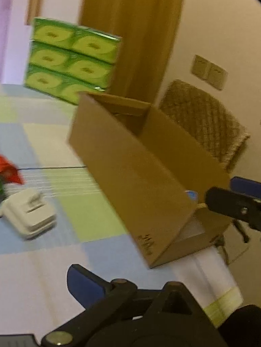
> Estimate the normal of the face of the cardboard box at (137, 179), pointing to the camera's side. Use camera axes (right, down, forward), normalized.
[-0.74, 0.04, -0.67]
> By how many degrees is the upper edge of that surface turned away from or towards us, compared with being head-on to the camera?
4 degrees towards us
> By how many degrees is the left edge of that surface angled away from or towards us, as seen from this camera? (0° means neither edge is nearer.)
46 degrees away from us
